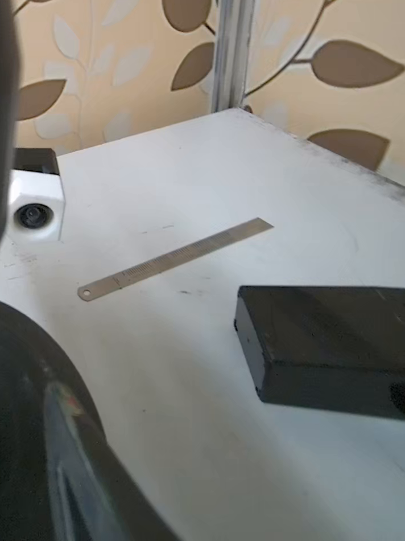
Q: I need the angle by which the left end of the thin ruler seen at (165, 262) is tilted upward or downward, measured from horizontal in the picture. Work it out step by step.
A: Ends: left (78, 296); right (268, 220)
Result: 22° down
